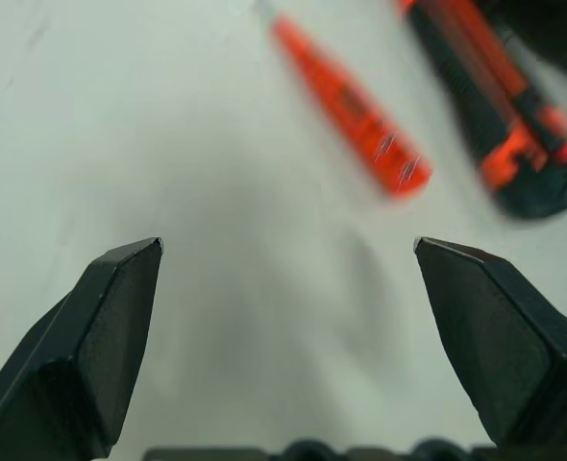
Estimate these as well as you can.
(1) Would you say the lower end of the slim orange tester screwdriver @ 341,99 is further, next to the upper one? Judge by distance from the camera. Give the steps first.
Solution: Ends: lower 416,192; upper 260,0
Axis, upper to lower (right, down, forward): x=0.49, y=0.81, z=-0.33
Result: no
